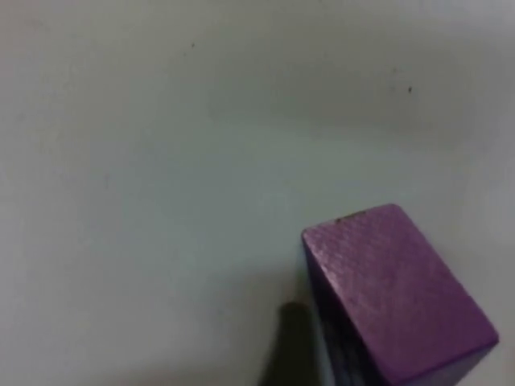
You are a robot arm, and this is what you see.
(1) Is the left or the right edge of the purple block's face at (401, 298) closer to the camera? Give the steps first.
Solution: Normal (right, down, forward): (0.08, -0.64, -0.77)
Result: Left.
